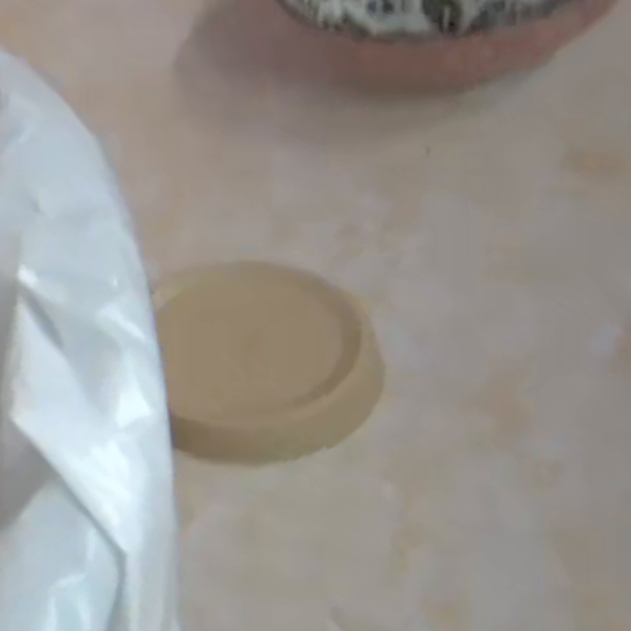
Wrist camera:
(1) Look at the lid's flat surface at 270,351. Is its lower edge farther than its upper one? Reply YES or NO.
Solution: NO
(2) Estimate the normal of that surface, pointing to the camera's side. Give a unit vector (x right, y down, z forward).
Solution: x=-0.01, y=-0.67, z=-0.74
